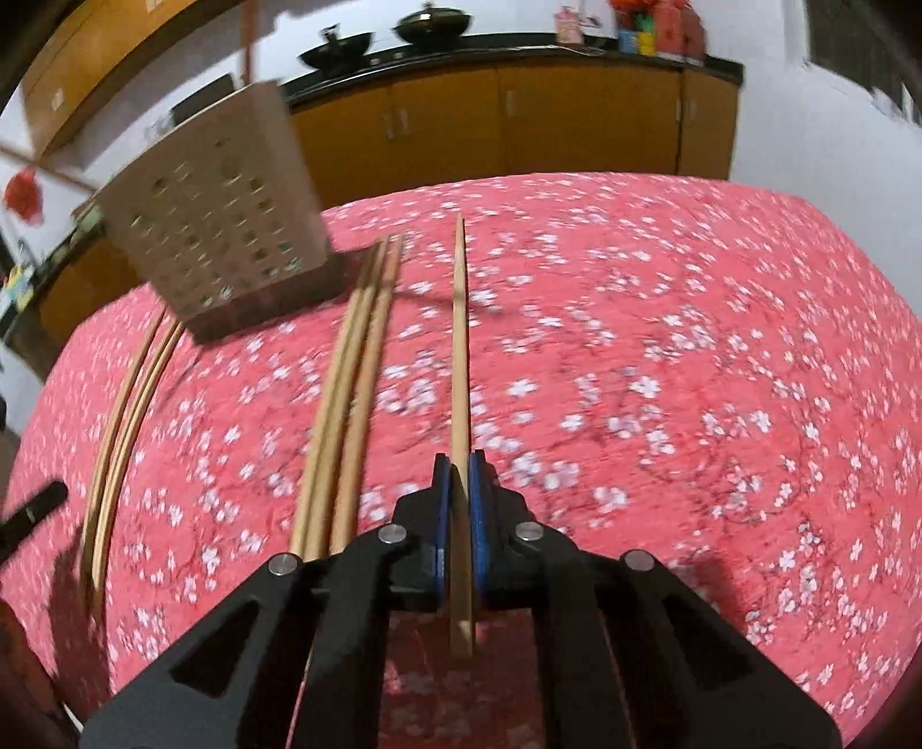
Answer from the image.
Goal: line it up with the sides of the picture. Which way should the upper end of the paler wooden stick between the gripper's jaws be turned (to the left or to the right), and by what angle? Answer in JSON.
{"turn": "none", "degrees": 0}
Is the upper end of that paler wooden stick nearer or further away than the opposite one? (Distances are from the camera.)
Further away
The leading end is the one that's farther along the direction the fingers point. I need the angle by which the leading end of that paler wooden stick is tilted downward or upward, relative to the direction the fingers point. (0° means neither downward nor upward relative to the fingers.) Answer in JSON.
{"direction": "up", "degrees": 34}
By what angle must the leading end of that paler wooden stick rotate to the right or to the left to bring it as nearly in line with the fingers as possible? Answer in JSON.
{"turn": "none", "degrees": 0}
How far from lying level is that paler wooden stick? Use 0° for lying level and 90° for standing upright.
2°
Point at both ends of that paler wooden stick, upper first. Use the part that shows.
(459, 213) and (462, 658)
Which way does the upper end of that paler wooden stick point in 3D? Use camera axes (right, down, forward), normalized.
(0.00, -0.76, 0.65)
